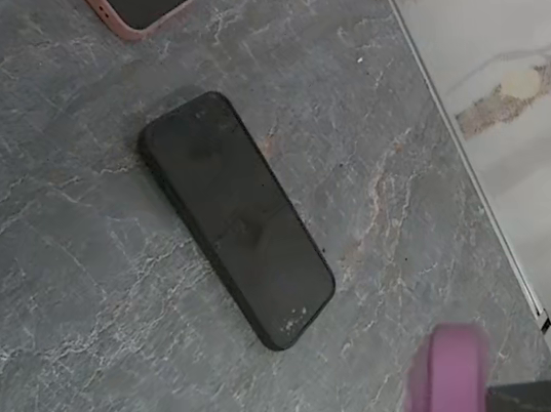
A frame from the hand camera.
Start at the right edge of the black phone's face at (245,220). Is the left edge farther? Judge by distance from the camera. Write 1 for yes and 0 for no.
0

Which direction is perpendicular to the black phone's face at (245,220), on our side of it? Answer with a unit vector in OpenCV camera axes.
(0.65, -0.30, -0.70)

